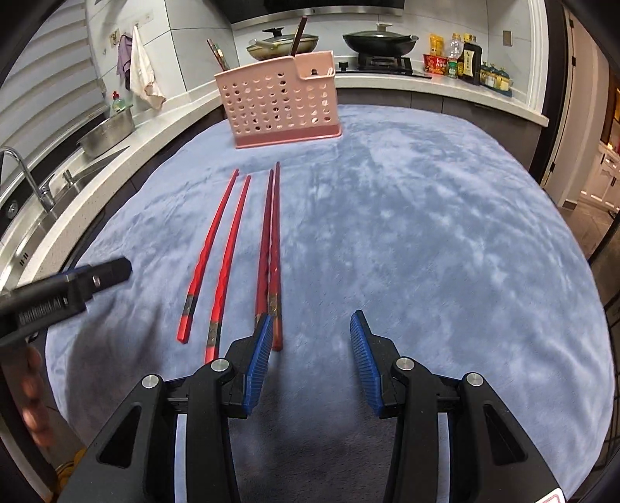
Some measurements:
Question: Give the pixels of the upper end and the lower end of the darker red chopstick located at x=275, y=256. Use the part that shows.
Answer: x=277, y=162 and x=277, y=351

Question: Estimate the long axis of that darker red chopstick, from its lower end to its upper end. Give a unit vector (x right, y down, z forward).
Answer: x=-0.09, y=-0.74, z=0.67

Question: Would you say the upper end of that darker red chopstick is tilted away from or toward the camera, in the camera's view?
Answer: Away

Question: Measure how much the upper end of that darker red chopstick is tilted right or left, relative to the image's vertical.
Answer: 0 degrees

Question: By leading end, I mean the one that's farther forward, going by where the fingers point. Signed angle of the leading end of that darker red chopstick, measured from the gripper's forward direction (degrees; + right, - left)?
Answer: -7

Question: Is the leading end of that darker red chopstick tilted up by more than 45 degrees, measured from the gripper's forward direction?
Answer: No

